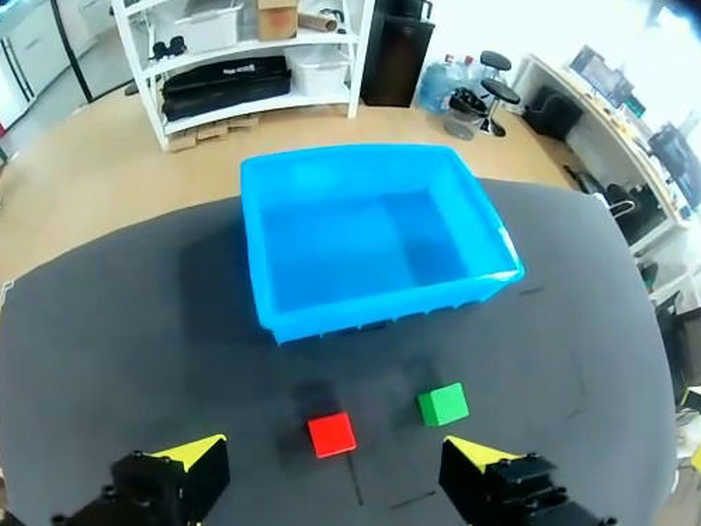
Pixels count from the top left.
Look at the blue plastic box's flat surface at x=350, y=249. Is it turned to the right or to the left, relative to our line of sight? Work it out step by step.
Normal (right, down, forward): [0.15, -0.47, -0.87]
Result: To the right.

